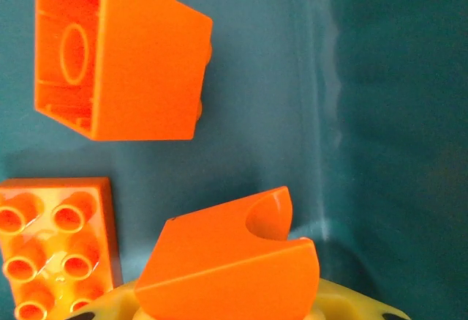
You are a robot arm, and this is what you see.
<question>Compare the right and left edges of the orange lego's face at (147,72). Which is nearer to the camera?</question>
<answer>Left</answer>
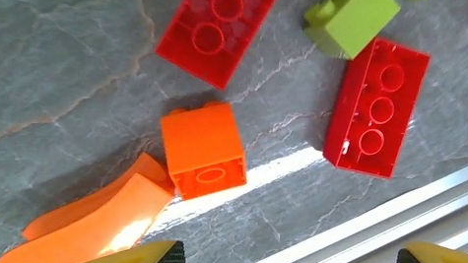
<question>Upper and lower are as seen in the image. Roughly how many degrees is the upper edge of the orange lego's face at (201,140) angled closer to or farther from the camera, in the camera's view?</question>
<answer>30 degrees farther</answer>
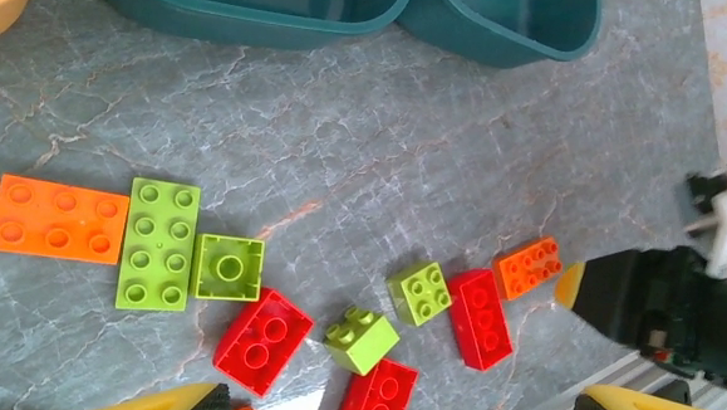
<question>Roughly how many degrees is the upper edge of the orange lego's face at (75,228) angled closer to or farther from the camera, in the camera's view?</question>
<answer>4 degrees farther</answer>
